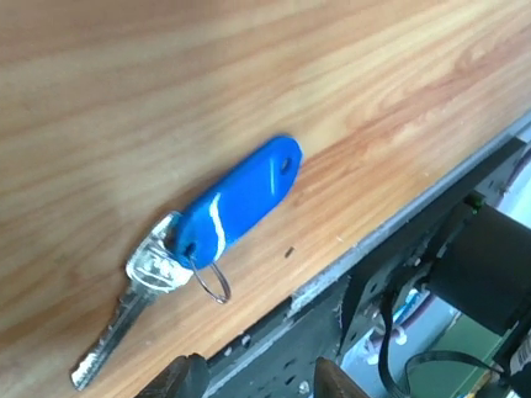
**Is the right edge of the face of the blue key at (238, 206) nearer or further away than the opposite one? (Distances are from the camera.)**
Further away

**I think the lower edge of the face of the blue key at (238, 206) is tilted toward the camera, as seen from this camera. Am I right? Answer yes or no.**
No

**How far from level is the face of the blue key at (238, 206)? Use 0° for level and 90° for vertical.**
4°

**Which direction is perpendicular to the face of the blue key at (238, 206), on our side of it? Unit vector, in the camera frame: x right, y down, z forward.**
(0.76, 0.41, -0.50)

